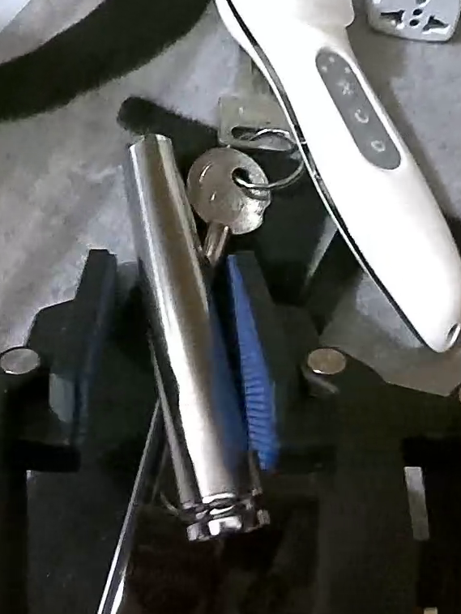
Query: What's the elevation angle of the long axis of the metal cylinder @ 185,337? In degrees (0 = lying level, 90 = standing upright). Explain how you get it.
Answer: Ends: lower 226,534; upper 145,136
Axis, upper to lower (right, down, forward): (0.23, 0.86, -0.46)
Up: (0.07, -0.29, -0.96)
Result: 12°
